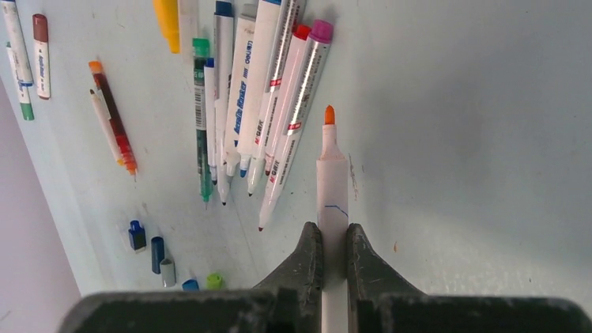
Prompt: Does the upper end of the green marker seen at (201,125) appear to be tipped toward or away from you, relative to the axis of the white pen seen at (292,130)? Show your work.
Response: Ends: upper (196,37); lower (205,206)
Axis, lower to upper (right, down, forward): [0.07, -0.92, -0.39]
Other ends: upper (327,22); lower (260,230)
Other axis, lower to upper: [0.28, -0.81, -0.52]
Result: Away

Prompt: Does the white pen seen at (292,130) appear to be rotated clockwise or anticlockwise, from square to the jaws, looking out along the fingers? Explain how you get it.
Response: Ends: upper (327,22); lower (260,230)
Axis, lower to upper (right, down, forward): [0.28, -0.81, -0.52]
Fingers: [0.08, -0.73, 0.68]
Result: Clockwise

